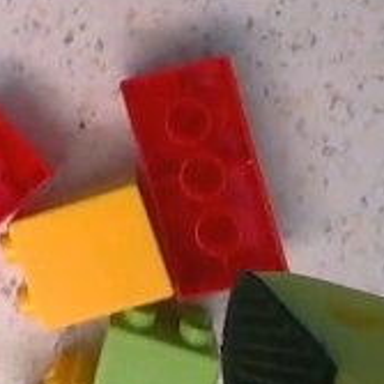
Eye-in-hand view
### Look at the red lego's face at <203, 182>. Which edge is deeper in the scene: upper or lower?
lower

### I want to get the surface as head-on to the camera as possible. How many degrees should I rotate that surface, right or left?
turn it 3° left

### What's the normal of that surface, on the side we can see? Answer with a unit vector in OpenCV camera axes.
(0.04, 0.15, -0.99)

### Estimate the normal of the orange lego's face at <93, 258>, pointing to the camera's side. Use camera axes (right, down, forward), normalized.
(0.05, 0.16, -0.99)

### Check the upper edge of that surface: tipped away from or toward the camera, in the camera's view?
toward

